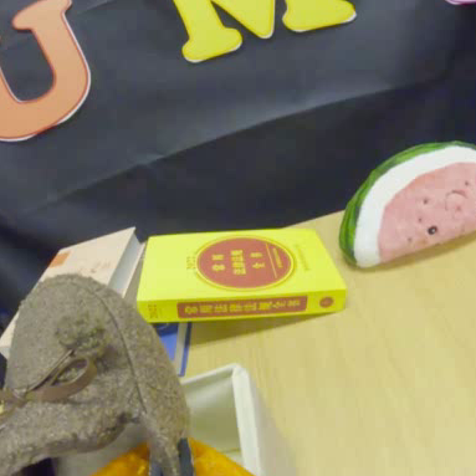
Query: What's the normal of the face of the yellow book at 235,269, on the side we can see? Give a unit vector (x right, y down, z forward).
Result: (0.00, -0.85, -0.53)
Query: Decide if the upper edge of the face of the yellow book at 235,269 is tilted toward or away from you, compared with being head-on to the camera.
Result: Away.
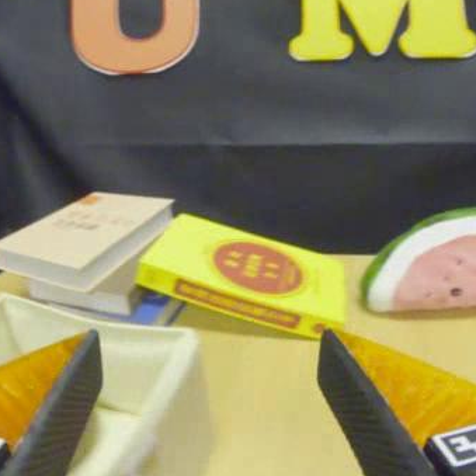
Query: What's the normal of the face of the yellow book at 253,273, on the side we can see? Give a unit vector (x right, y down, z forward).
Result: (0.26, -0.81, -0.53)
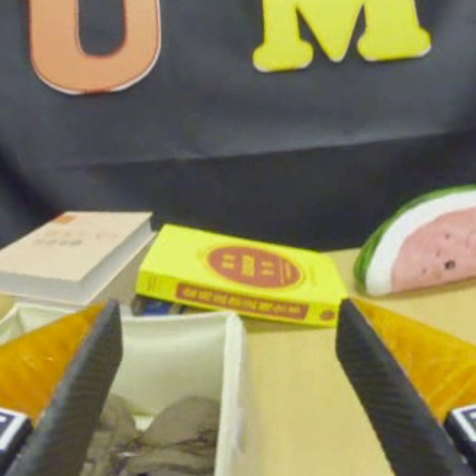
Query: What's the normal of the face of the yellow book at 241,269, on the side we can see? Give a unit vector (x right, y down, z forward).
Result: (0.21, -0.87, -0.44)
